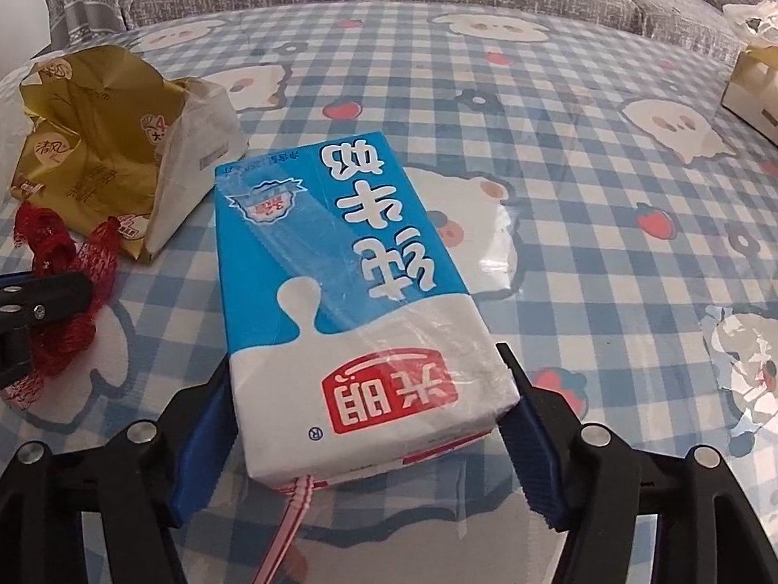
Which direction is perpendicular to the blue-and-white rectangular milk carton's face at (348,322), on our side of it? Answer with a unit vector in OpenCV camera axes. x=0.01, y=-0.54, z=-0.84
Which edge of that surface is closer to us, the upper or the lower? The lower edge
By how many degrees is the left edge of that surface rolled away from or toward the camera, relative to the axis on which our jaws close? 1° away from the camera
